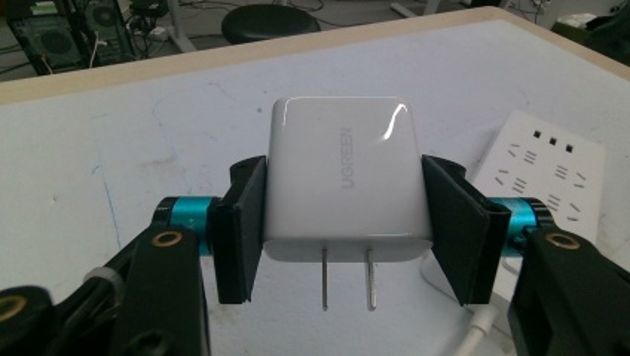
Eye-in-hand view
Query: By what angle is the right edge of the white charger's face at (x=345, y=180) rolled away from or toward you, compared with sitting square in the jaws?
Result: 0°
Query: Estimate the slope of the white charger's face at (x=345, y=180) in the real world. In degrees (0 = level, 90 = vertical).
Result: 14°
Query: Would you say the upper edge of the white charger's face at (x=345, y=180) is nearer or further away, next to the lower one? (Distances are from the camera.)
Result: further away
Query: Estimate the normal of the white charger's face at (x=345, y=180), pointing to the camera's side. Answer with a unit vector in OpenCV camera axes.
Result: [0.01, -0.50, -0.87]
